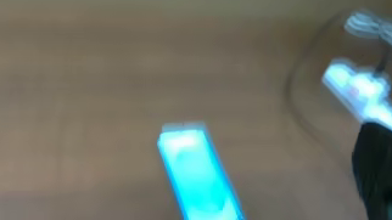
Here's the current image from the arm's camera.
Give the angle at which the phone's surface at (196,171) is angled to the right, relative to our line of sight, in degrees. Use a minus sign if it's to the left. 19
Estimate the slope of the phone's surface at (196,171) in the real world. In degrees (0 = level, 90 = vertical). 1 deg
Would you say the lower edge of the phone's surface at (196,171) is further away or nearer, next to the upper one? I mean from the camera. nearer
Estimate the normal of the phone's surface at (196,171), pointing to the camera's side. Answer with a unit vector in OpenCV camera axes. [0.26, -0.69, -0.67]
